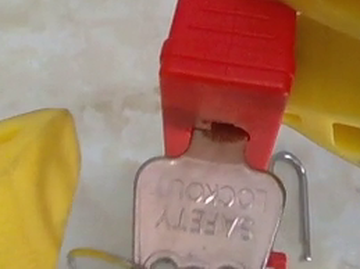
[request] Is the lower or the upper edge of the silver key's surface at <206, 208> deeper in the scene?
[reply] lower
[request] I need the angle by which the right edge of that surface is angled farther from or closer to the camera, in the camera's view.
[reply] 5° closer
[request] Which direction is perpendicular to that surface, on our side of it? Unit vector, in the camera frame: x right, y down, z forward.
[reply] (-0.11, 0.56, -0.82)
